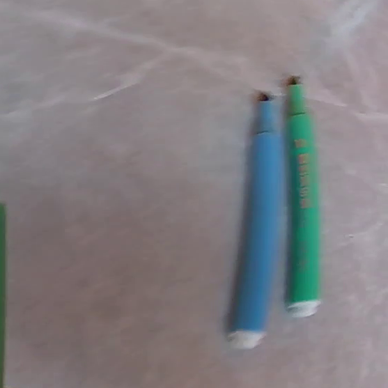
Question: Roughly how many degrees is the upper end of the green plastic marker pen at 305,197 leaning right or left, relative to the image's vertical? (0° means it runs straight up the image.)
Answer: Left by 2°.

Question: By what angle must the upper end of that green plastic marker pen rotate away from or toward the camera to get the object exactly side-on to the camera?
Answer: Turn it toward the camera by 20°.

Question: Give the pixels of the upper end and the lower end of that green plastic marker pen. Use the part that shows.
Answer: 292,77 and 301,316

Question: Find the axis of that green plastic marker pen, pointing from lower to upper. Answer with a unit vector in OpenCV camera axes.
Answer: x=0.03, y=-0.94, z=0.33

